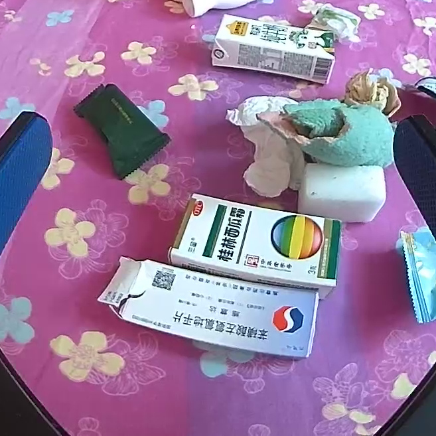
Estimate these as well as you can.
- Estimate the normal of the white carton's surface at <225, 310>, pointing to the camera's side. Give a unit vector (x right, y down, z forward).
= x=0.04, y=-0.48, z=-0.88
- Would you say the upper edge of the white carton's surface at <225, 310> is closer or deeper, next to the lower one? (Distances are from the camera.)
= deeper
